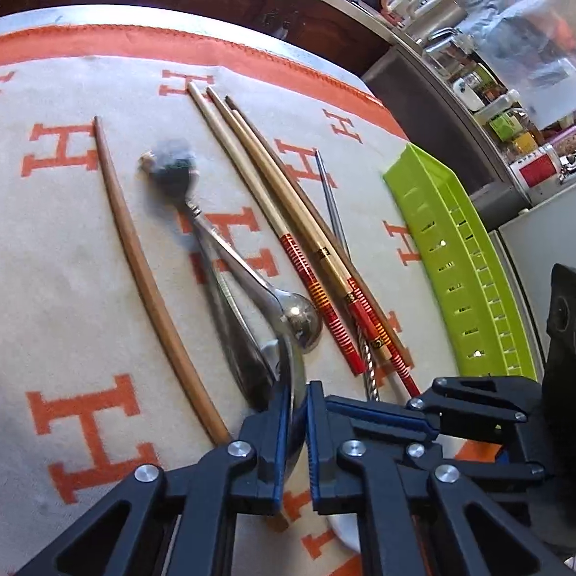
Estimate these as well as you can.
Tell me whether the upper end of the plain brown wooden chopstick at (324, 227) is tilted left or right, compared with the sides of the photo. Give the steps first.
Ends: upper (227, 95); lower (410, 367)
Result: Left.
